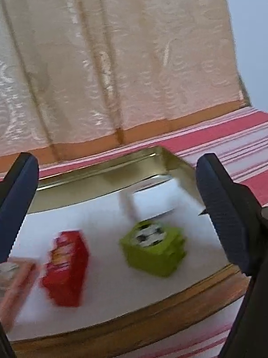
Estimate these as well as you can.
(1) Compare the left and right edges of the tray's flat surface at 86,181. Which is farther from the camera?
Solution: The right edge.
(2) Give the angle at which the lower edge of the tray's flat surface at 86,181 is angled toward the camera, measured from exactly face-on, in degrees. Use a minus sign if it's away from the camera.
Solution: -19
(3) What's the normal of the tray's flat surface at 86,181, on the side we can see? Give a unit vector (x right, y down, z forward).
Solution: [0.30, 0.30, -0.90]
